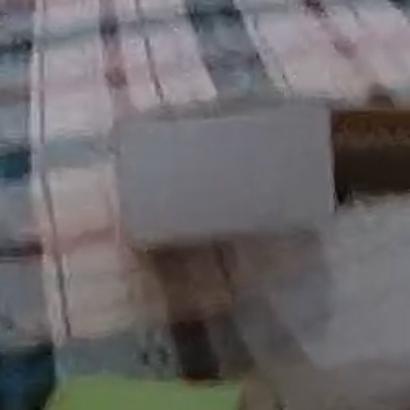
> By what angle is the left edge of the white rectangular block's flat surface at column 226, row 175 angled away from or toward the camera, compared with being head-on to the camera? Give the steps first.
Normal (right, down, forward): (0.12, 0.11, -0.99)
Result: 8 degrees toward
